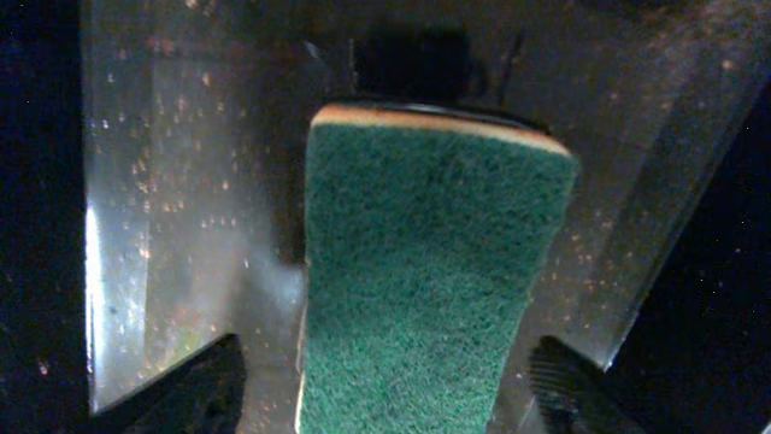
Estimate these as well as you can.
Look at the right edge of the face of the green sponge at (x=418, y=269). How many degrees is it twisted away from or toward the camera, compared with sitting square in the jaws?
0°
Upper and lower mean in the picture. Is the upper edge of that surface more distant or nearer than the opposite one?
nearer
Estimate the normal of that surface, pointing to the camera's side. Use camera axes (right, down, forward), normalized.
[-0.02, 0.33, -0.94]
